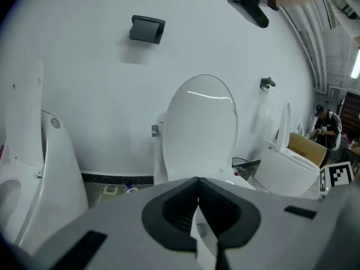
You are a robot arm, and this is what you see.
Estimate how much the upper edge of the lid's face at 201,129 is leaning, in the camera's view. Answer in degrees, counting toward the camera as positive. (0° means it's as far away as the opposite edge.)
8

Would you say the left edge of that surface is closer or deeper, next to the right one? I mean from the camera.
closer

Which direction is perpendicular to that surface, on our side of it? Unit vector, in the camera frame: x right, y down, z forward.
[0.27, 0.18, -0.95]

